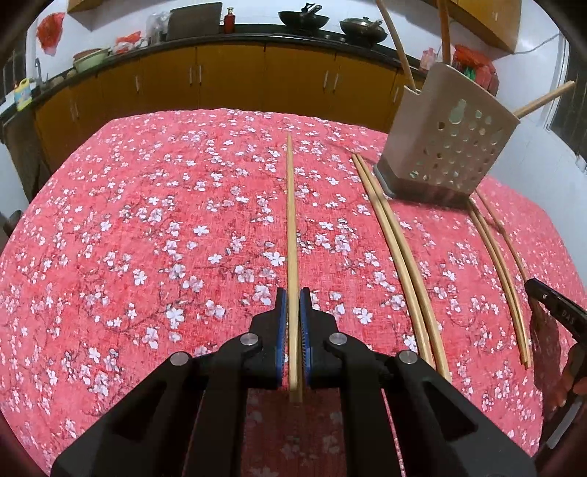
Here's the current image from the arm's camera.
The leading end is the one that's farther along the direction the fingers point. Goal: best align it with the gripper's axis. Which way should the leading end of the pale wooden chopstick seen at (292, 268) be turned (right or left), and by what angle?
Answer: Turn it right by 1 degree
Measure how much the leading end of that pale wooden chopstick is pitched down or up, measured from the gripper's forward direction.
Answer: Up by 32 degrees
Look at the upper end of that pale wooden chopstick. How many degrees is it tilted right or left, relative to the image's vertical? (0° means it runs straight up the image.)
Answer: Left by 1 degree
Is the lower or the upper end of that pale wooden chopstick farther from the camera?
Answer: The upper end
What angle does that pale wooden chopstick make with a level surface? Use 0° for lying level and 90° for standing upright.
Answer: 4 degrees
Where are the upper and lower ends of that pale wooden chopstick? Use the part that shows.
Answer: (289, 133) and (295, 402)
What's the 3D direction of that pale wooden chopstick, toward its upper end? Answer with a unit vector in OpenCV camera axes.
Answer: [-0.02, -0.73, 0.68]
